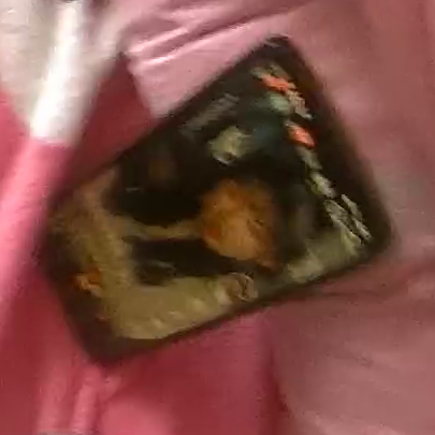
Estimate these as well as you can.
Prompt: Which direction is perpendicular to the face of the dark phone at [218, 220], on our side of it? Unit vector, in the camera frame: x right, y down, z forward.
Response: x=-0.59, y=0.25, z=-0.77

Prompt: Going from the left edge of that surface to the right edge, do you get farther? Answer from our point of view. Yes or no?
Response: no

